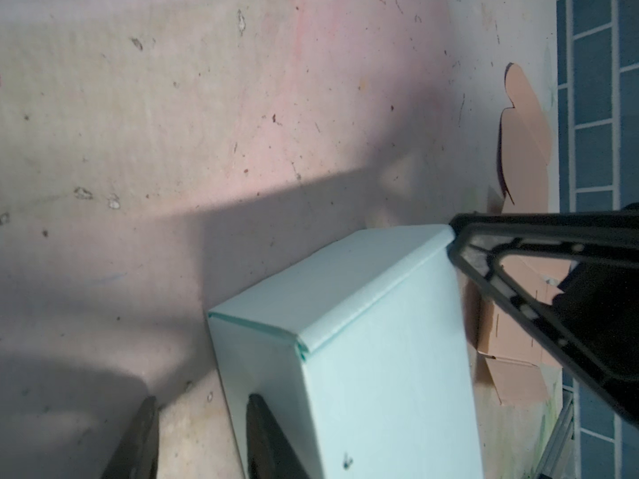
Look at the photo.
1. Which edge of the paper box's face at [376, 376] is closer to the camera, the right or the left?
Left
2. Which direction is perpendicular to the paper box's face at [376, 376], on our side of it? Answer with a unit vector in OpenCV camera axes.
x=0.81, y=0.01, z=-0.59
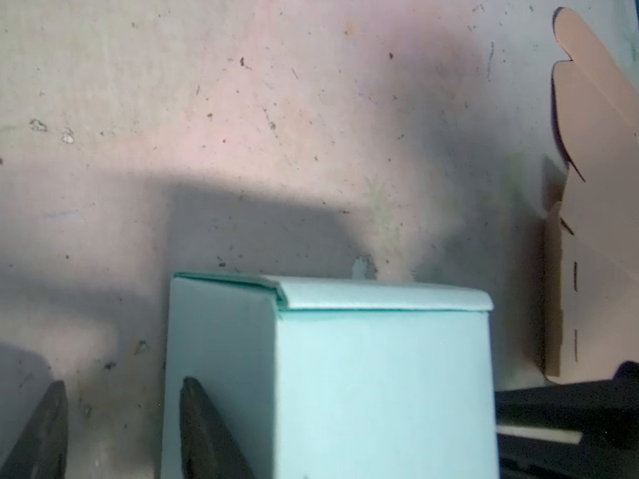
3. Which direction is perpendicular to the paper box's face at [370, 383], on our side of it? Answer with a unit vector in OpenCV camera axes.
x=0.83, y=0.00, z=-0.56
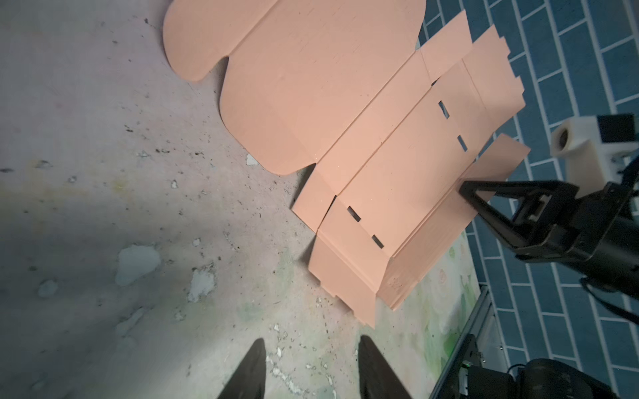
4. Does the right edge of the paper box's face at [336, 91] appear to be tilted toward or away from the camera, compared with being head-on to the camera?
Away
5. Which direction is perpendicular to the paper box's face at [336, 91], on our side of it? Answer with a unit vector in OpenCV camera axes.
x=0.44, y=0.20, z=-0.87
